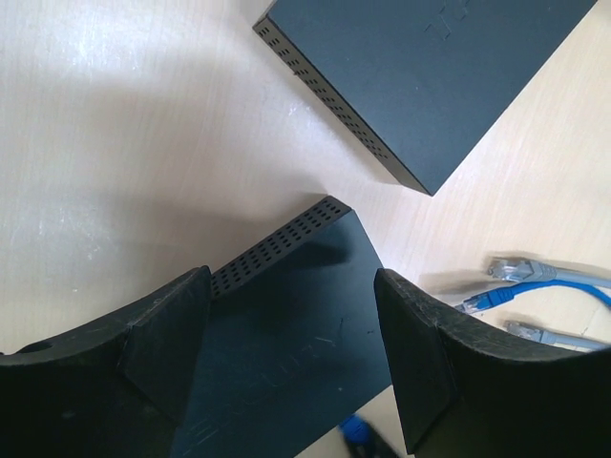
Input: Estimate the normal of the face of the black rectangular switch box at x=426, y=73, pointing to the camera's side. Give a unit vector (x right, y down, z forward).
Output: [0.32, 0.32, -0.89]
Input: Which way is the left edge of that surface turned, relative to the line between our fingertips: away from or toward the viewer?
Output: toward
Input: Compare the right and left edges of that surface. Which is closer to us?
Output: left
